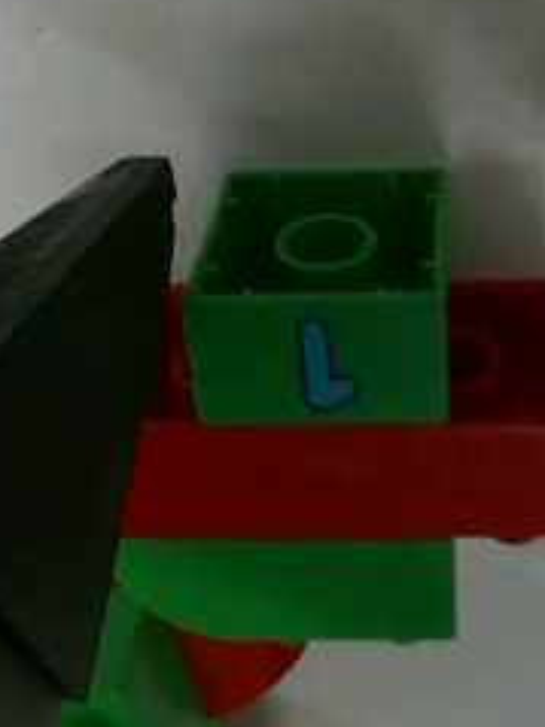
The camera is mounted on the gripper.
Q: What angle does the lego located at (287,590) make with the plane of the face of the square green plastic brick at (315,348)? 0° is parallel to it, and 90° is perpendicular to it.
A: 0 deg
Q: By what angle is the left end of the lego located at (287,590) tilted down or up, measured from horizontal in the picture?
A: 1 deg up
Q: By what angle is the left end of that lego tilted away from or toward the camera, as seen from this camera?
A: 7 deg away from the camera
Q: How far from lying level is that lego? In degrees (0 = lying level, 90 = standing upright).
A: 1 deg
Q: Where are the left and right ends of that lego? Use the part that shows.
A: (115,586) and (455,594)
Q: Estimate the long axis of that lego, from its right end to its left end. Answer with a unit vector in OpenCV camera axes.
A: x=-0.99, y=-0.03, z=0.14
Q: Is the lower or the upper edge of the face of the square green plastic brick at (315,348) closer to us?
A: The upper edge
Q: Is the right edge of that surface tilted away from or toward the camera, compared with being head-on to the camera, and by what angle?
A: 6 deg toward the camera
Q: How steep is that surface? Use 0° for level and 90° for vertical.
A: 1 deg
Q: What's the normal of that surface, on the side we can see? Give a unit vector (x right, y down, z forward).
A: x=-0.12, y=0.61, z=-0.79
